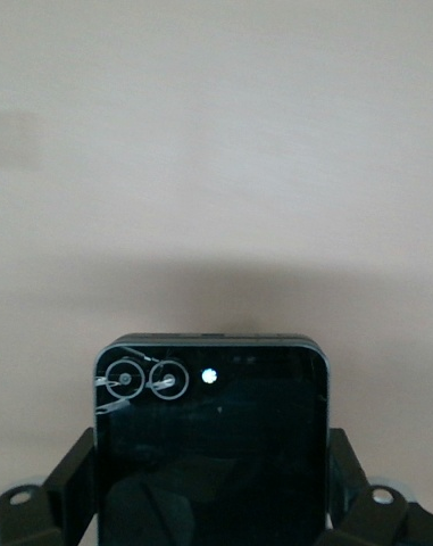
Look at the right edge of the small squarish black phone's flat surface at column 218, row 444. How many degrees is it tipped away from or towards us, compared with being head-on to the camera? 3° towards us
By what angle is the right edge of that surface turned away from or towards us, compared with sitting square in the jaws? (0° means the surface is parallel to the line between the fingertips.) 0°
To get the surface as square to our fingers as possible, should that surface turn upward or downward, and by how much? Turn it 4° downward
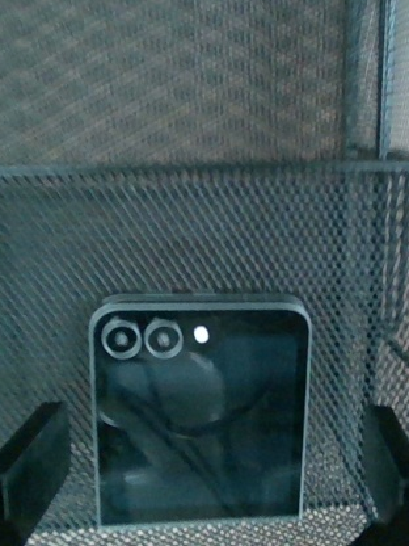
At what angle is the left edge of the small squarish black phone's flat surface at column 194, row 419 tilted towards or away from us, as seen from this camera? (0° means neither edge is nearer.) 1° towards us
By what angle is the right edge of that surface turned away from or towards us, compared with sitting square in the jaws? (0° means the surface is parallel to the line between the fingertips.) 6° away from us
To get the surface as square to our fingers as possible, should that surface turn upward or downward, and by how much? Turn it 5° upward
